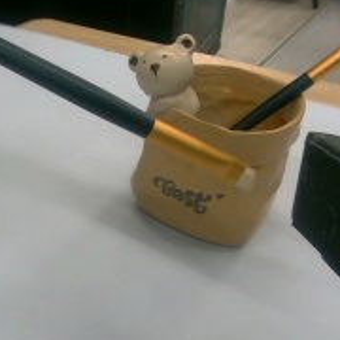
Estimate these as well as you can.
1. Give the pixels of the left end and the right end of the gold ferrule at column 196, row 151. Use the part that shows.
column 152, row 129 and column 243, row 174
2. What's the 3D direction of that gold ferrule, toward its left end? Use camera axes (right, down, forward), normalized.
[-0.80, -0.38, -0.46]
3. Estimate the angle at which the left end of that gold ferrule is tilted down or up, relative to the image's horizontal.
27° up
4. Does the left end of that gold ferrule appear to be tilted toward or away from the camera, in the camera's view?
toward the camera
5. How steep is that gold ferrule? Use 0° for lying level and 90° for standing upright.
31°
